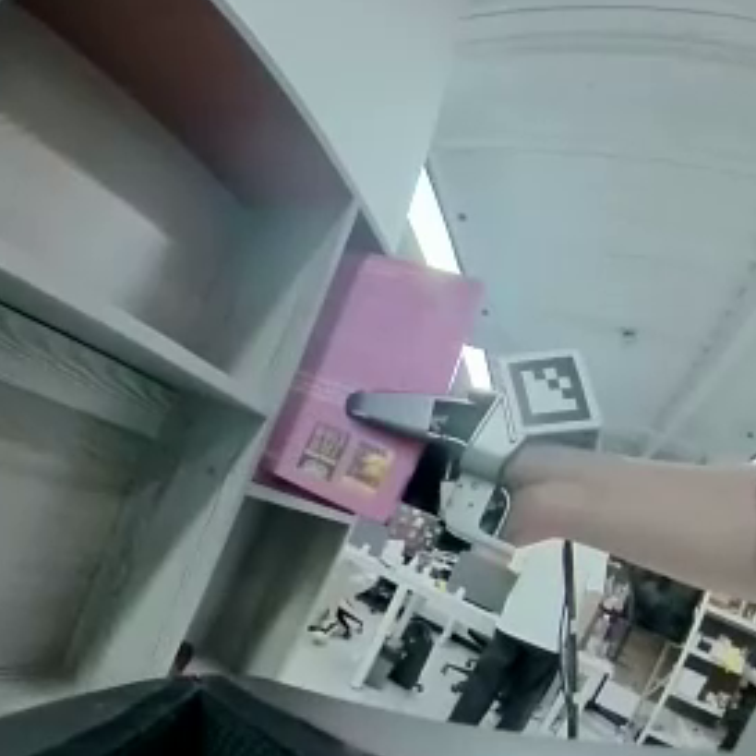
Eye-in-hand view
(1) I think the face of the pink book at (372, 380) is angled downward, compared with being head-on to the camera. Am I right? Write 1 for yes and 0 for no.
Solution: 0
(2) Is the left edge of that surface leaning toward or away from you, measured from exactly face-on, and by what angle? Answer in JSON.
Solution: {"direction": "away", "degrees": 5}
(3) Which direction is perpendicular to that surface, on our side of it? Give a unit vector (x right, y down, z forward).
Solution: [-0.06, -0.37, -0.93]
